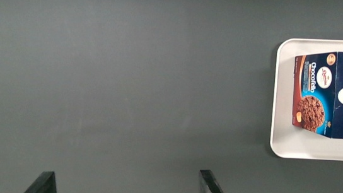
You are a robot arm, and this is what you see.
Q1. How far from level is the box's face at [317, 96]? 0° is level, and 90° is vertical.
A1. 89 degrees

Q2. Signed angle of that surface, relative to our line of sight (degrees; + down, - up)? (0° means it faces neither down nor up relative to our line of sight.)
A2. -2

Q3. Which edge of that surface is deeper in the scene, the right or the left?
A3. The left edge

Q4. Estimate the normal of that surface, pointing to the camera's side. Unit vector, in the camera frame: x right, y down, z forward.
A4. [-1.00, -0.02, -0.08]

